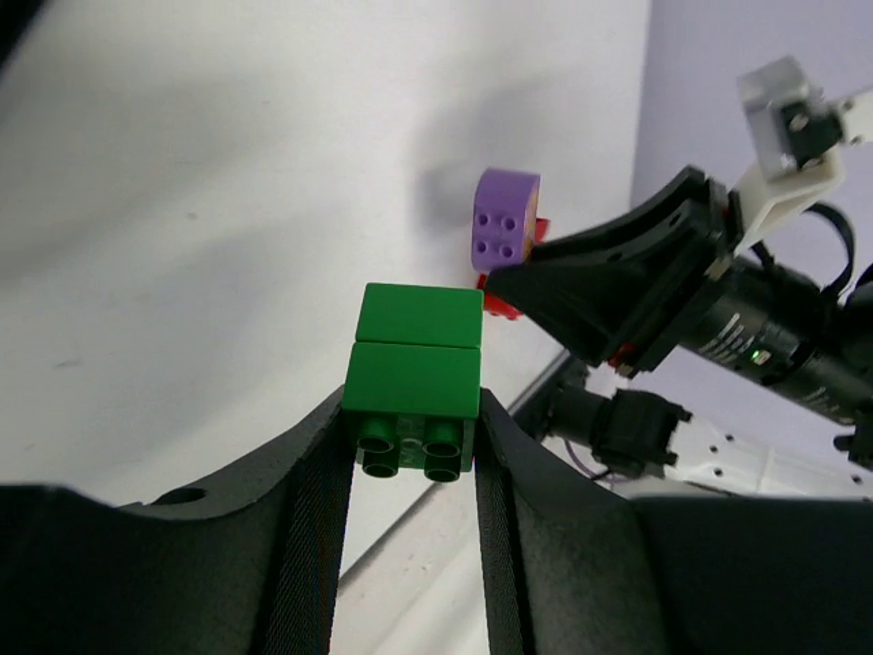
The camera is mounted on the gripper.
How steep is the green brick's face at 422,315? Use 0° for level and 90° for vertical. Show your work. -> Normal (right, down, forward): (0.03, -0.61, -0.79)
Up: (0.80, 0.24, -0.55)
Result: 72 degrees
